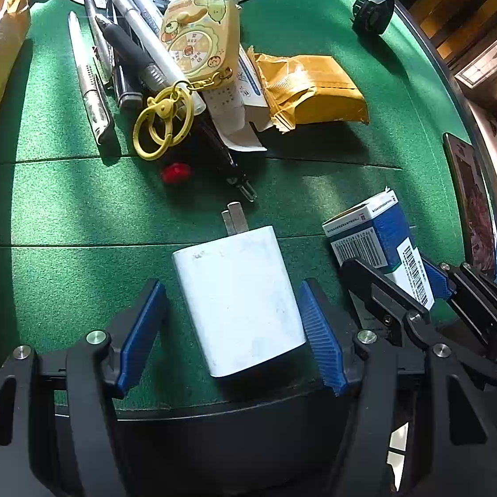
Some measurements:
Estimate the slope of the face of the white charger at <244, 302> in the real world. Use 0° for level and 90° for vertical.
1°
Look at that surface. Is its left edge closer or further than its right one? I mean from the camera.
Closer
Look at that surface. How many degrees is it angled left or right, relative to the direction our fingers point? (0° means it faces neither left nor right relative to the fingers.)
Right by 14°
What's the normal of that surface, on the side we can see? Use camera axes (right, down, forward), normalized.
x=0.28, y=-0.15, z=-0.95
